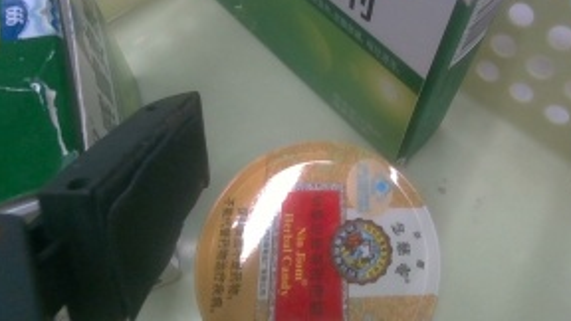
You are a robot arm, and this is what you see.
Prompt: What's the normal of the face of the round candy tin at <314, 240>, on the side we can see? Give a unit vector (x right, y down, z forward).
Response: (-0.05, -0.38, -0.92)

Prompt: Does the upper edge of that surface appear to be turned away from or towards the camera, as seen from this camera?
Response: Away.

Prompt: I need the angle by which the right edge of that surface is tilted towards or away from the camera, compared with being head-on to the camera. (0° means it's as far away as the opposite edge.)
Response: 0°.

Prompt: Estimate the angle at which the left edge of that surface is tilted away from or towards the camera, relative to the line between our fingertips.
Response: 5° towards.

